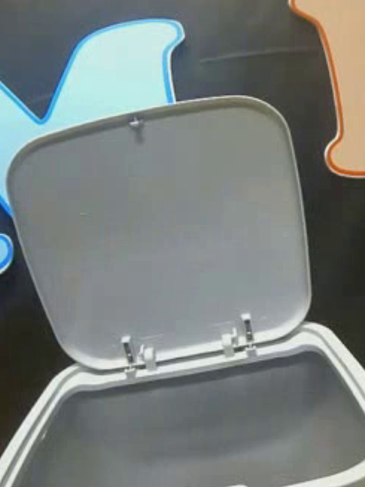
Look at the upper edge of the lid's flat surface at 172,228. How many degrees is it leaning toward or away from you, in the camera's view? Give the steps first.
Normal (right, down, forward): x=-0.03, y=0.20, z=-0.98
Result: toward me by 10°

